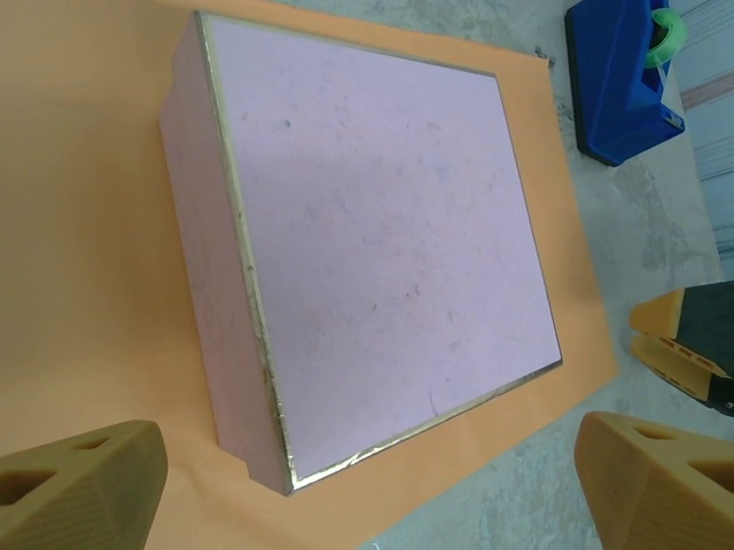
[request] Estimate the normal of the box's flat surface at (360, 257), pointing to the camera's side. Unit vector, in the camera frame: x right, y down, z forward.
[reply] [0.57, -0.17, -0.80]
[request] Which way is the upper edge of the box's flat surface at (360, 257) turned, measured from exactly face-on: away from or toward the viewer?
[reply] Away from the viewer
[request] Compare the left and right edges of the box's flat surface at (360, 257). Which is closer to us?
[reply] The left edge
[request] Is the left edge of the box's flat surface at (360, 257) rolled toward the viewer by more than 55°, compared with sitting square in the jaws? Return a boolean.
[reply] False
